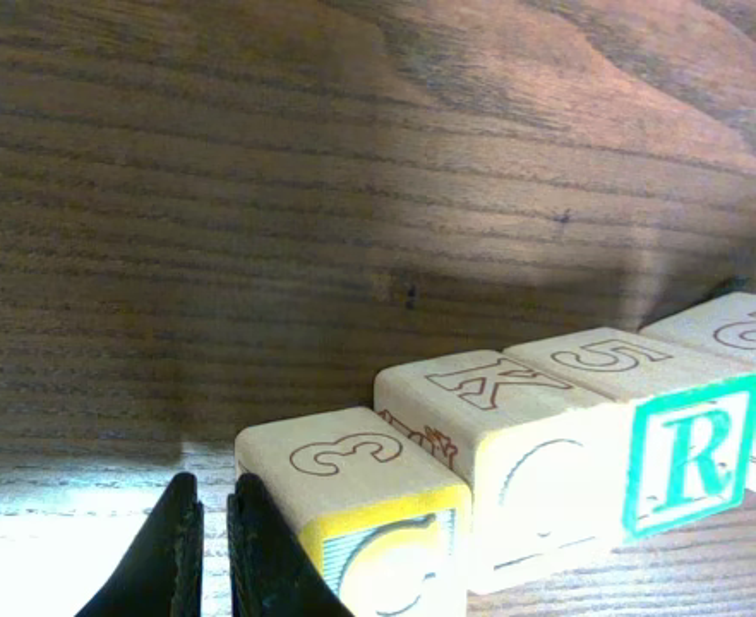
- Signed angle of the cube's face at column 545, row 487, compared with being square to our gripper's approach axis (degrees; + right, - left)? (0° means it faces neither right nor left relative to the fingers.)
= 15
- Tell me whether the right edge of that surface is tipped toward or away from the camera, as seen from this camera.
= Away.
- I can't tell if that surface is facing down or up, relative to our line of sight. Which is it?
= Down.
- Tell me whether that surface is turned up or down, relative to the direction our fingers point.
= Up.
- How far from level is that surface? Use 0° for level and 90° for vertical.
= 3 degrees.
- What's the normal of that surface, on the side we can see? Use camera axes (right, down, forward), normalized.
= (0.52, 0.18, -0.84)
